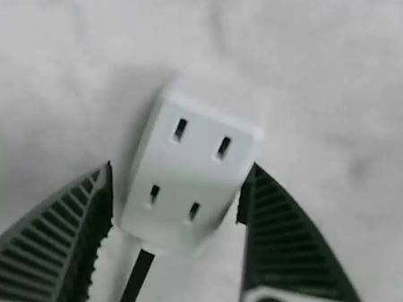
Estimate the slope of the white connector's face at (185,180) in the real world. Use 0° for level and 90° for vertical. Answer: 7 deg
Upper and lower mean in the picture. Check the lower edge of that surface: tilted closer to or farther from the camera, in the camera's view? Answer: farther
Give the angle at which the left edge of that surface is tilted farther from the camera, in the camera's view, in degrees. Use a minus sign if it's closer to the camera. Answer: -1
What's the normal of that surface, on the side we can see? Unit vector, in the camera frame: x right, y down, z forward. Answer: [0.05, 0.50, -0.86]
